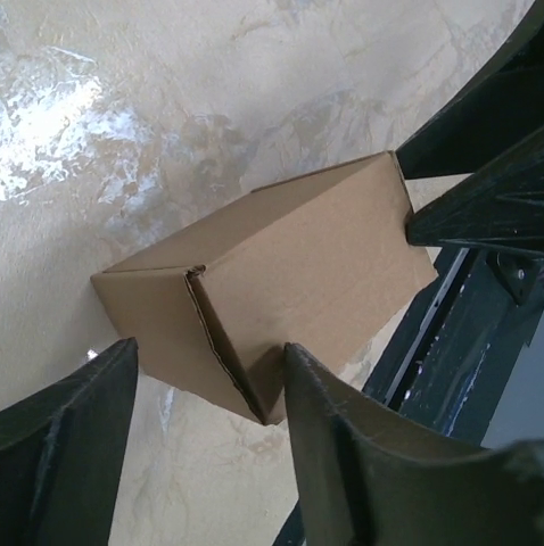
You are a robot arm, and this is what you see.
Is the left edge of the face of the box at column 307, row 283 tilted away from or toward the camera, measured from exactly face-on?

toward

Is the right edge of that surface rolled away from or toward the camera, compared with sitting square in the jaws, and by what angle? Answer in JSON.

{"direction": "away", "degrees": 31}

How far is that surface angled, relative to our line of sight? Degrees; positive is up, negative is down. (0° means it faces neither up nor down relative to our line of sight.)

4

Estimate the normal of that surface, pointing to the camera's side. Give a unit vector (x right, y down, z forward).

(0.60, -0.07, -0.80)

